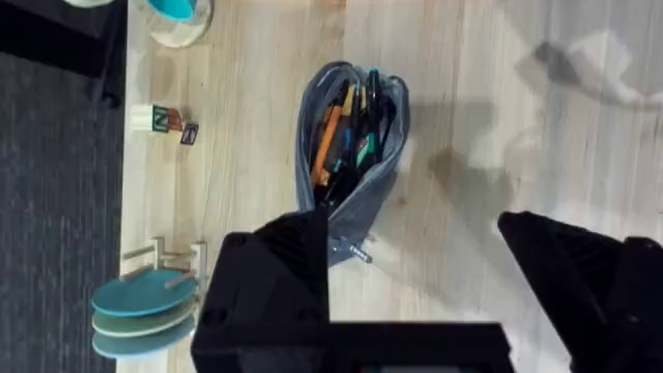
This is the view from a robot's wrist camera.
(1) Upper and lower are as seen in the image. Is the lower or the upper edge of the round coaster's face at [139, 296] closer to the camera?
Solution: Lower
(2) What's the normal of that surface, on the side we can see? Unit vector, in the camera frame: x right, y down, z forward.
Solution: x=0.05, y=-0.98, z=-0.21
